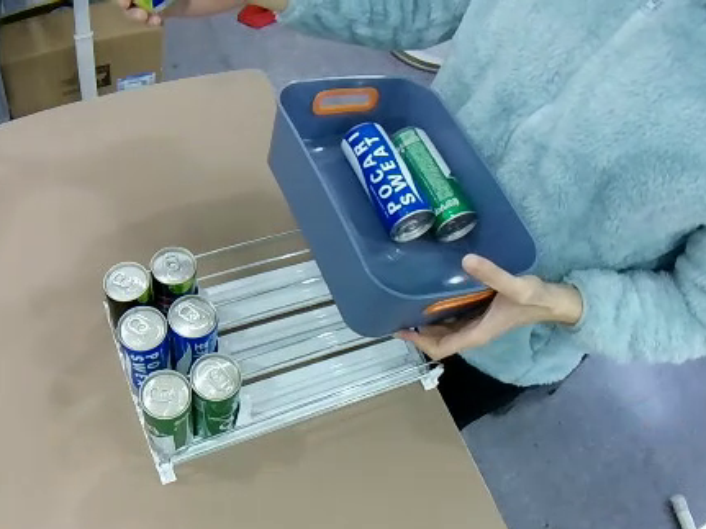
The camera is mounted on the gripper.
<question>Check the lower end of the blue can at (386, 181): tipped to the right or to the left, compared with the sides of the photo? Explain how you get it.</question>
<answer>Ends: lower (418, 237); upper (354, 127)
Result: right</answer>
